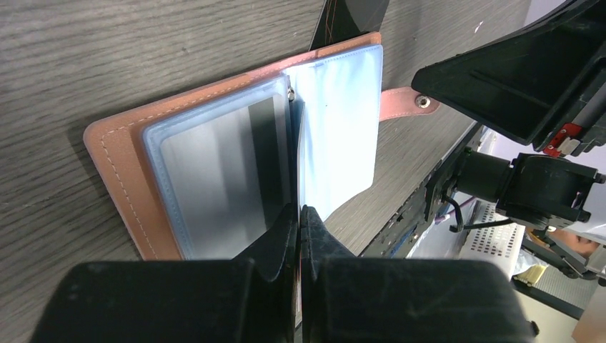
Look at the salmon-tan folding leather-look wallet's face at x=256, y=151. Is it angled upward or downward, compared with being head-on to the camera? Downward.
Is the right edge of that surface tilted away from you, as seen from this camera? Yes.
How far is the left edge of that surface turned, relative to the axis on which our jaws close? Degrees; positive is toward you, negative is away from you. 49
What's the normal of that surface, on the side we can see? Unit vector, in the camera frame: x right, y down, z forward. x=0.75, y=0.30, z=-0.58
